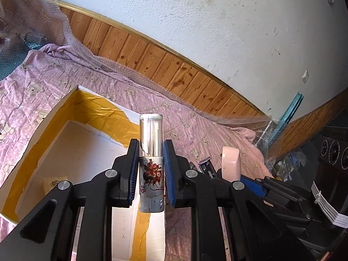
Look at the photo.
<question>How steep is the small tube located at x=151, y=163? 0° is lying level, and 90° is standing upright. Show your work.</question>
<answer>Ends: lower x=151, y=212; upper x=151, y=113
Axis, upper to lower (right, down, forward): x=0.04, y=0.99, z=-0.15
Up: x=0.55, y=-0.65, z=-0.52
Result: 33°</answer>
